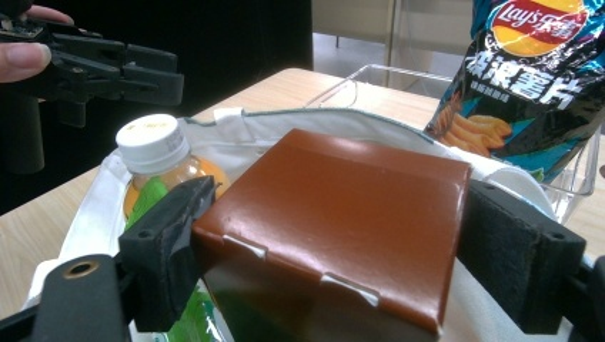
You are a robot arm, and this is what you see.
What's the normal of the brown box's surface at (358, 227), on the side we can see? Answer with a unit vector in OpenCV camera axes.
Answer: x=-0.11, y=-0.77, z=-0.63
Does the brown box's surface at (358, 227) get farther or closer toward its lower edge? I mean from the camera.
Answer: closer
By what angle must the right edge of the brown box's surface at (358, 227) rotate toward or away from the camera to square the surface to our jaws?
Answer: turn it away from the camera by 7°
